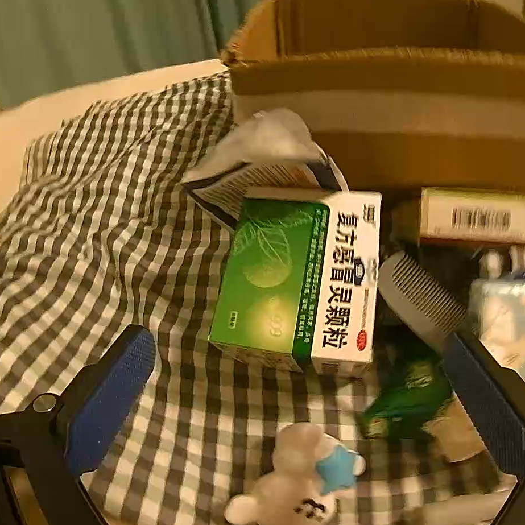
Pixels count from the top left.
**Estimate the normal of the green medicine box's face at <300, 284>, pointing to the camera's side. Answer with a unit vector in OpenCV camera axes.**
(-0.19, -0.36, -0.91)

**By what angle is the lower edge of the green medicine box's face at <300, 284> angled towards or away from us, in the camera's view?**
towards by 18 degrees

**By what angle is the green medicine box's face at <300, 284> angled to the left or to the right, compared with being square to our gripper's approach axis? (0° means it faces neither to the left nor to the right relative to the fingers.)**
left by 9 degrees

